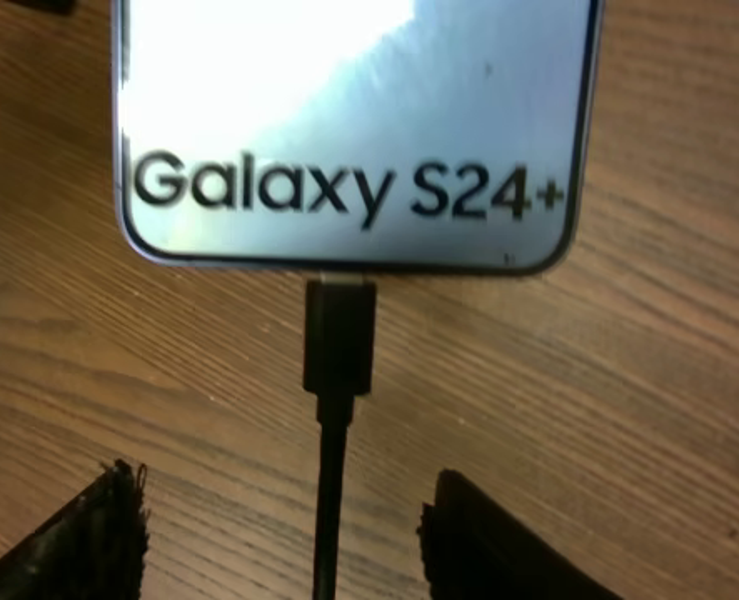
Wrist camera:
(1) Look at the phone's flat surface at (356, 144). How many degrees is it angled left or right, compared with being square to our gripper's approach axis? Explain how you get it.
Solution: Normal (right, down, forward): (0.09, 0.17, -0.98)
Fingers: (-0.11, -0.42, 0.90)
Result: left by 2°
